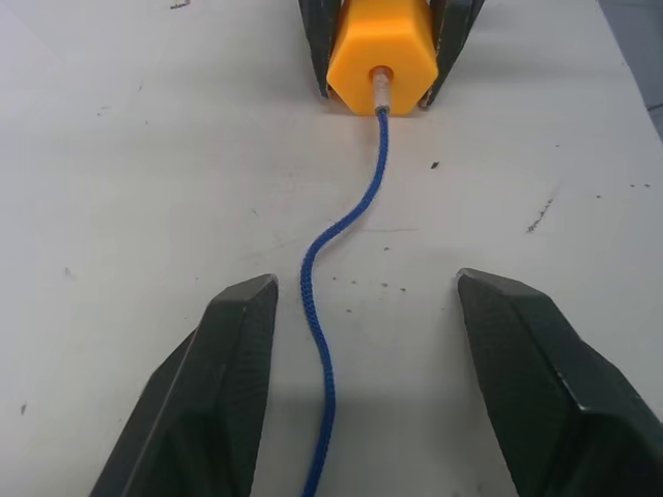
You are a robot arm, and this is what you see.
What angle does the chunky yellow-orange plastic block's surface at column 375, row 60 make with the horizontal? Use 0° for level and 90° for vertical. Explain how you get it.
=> Normal (right, down, forward): x=-0.08, y=0.88, z=-0.47
Up: x=-0.01, y=-0.46, z=-0.89
Result: 89°
